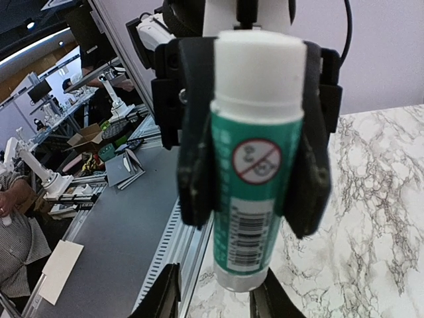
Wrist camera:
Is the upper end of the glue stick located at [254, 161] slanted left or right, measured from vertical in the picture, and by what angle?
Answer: 6 degrees right
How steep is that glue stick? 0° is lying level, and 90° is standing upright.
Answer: 67 degrees
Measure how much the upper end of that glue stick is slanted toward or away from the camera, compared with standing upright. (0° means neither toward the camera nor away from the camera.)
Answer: 7 degrees away
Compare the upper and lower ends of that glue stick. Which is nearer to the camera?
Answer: upper
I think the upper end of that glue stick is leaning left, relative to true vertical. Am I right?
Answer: no
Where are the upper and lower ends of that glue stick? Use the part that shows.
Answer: [262, 30] and [235, 291]
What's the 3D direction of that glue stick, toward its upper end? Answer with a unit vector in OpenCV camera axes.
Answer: x=0.00, y=-0.88, z=-0.47
